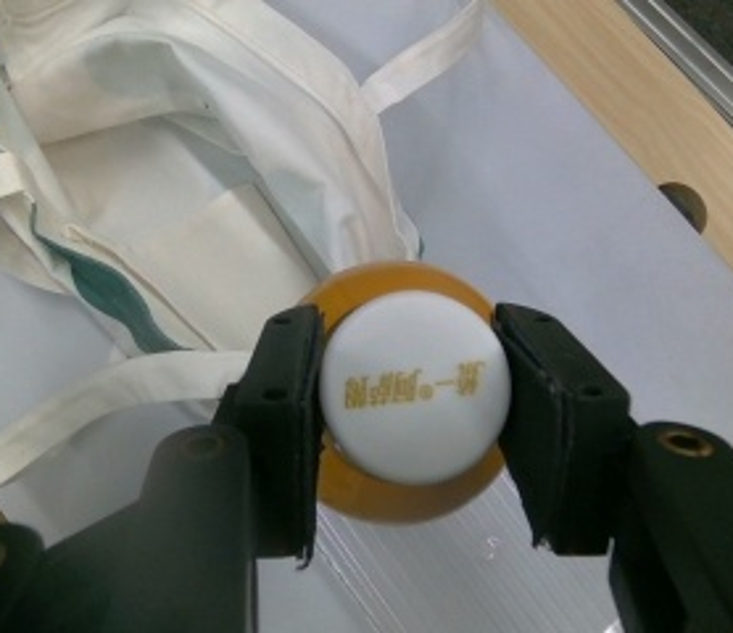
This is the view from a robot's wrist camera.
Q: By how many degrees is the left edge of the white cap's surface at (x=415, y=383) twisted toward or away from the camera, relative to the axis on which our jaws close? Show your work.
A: Normal (right, down, forward): x=0.09, y=-0.09, z=-0.99
Line between the fingertips: x=1.00, y=0.01, z=0.03
Result: 4 degrees toward the camera.
